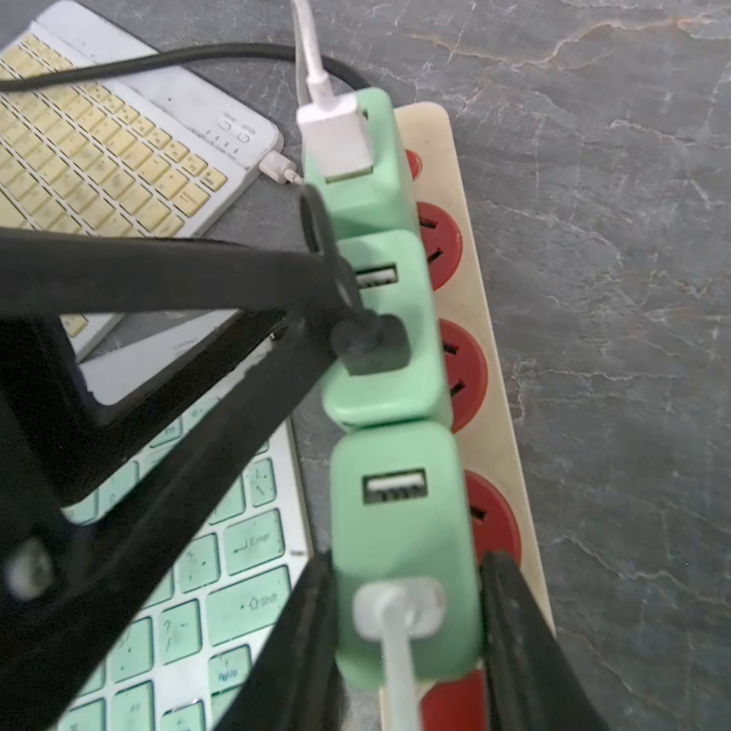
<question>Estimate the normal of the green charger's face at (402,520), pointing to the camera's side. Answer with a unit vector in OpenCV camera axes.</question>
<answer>x=-0.19, y=-0.36, z=-0.91</answer>
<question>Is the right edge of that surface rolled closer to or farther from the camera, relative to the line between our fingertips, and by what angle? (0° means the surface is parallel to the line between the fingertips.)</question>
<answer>closer by 6 deg</answer>
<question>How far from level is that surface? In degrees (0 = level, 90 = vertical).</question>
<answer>5 deg</answer>
